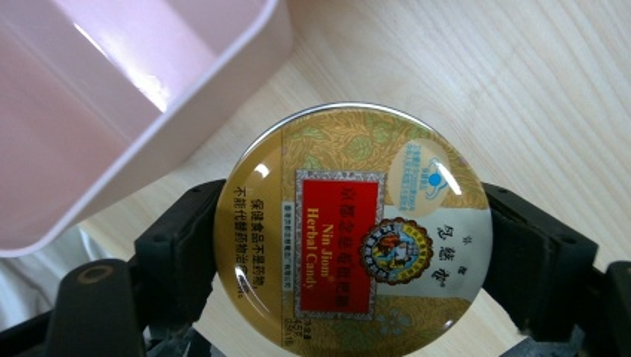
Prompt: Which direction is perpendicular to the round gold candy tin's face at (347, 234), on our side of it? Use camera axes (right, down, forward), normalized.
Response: [-0.03, 0.20, -0.98]

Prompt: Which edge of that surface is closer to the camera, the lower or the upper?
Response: The upper edge.

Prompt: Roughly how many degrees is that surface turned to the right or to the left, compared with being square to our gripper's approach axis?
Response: 2° to the left.

